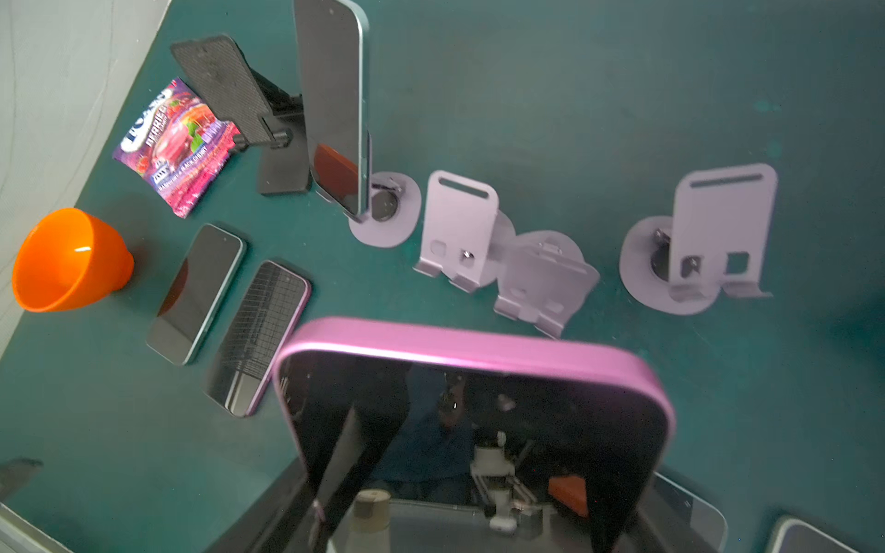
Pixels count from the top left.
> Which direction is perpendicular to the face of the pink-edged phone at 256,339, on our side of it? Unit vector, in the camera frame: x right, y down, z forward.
(-0.24, -0.20, -0.95)
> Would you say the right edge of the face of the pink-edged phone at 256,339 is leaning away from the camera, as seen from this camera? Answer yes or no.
No.
